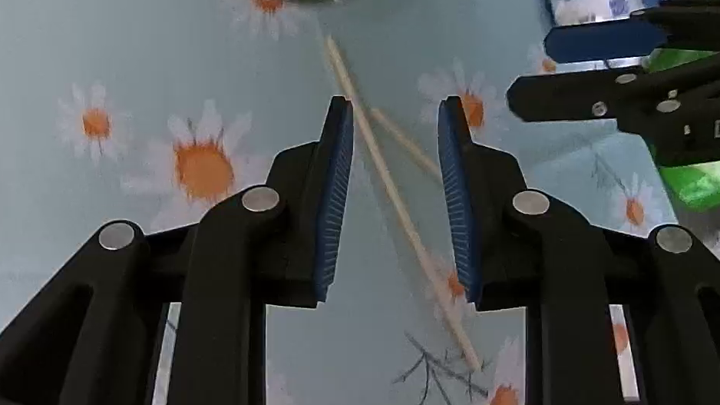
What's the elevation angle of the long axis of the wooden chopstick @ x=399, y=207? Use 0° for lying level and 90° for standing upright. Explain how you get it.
Ends: upper x=327, y=35; lower x=479, y=371
Axis, lower to upper (right, down, forward): x=-0.38, y=-0.92, z=0.04
Up: x=0.39, y=-0.22, z=-0.89
Result: 1°
